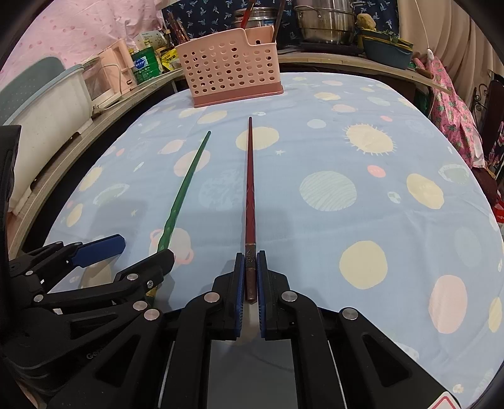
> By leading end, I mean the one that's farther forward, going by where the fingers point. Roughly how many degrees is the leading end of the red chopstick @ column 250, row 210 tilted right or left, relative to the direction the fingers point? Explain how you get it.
Ends: upper column 250, row 117; lower column 250, row 303
Axis, lower to upper (right, down, forward): [-0.01, -0.75, 0.66]
Fingers: [0.00, -0.22, 0.98]
Result: Left by 1°.
